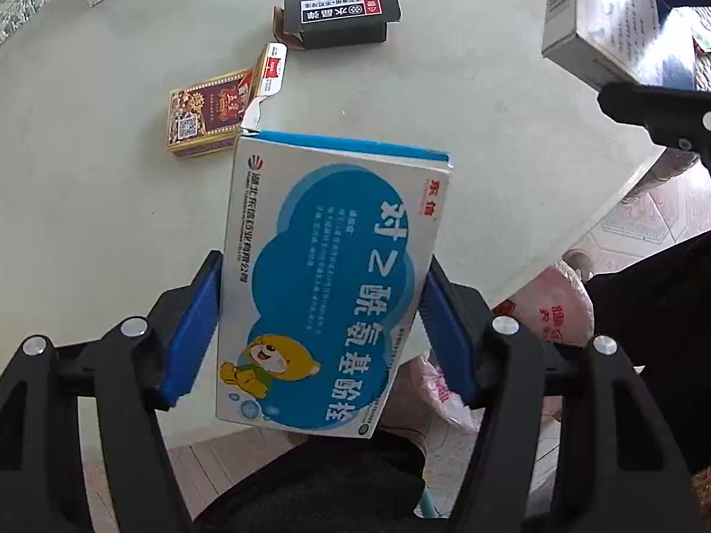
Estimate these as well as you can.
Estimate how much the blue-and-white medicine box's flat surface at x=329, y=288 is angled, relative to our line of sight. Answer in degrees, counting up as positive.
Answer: -26
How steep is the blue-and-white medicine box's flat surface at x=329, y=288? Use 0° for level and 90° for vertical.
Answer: 30°
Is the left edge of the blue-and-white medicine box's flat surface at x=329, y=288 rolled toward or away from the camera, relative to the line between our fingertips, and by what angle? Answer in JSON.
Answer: {"direction": "away", "degrees": 3}
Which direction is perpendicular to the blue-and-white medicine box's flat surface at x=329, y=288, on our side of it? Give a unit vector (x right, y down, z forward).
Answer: [0.06, 0.38, -0.92]
